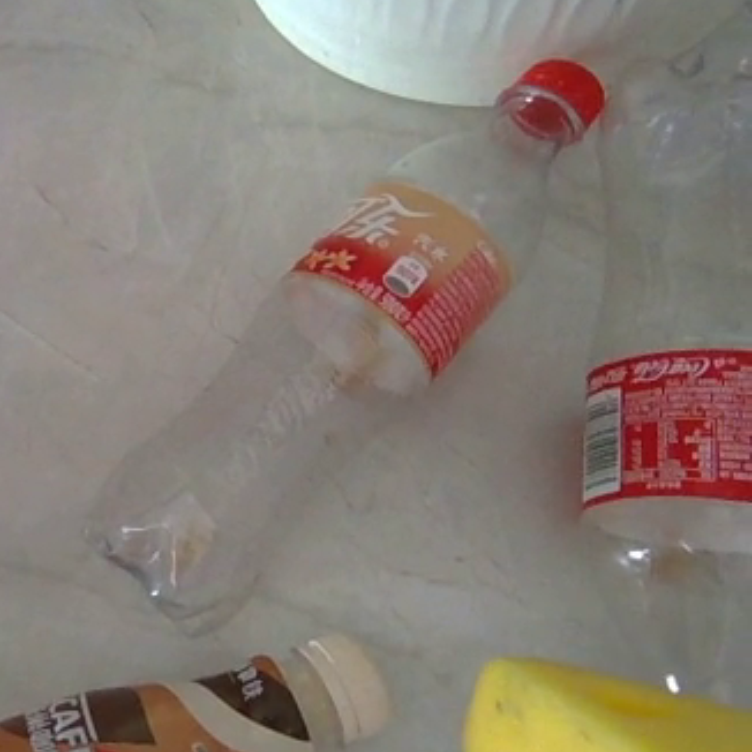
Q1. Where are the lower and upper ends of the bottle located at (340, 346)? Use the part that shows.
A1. (131, 581) and (585, 68)

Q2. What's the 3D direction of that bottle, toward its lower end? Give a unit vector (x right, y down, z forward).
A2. (-0.59, 0.73, -0.35)

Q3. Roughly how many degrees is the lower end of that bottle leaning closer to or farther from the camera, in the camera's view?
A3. 23 degrees closer

